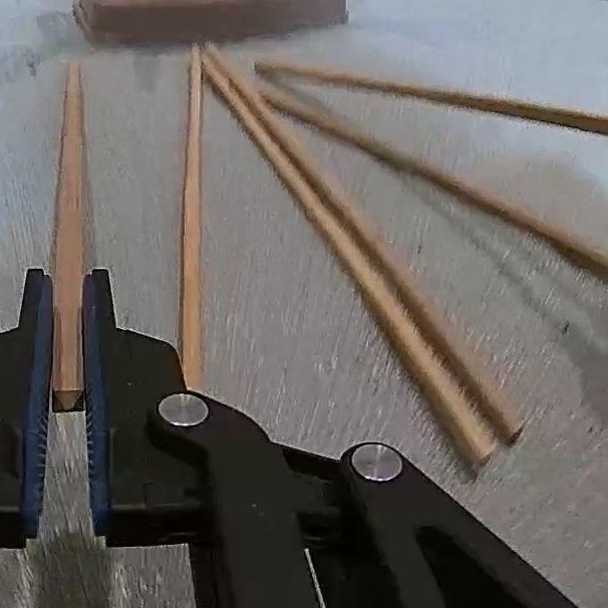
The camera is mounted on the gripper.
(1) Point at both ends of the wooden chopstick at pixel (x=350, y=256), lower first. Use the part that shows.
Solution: (x=485, y=462) and (x=198, y=56)
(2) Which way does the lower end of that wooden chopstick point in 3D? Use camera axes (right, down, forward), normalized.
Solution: [0.44, 0.72, -0.54]
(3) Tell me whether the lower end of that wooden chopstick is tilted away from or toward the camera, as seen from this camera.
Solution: Toward the camera.
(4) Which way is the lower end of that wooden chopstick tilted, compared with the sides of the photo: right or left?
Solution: Right.
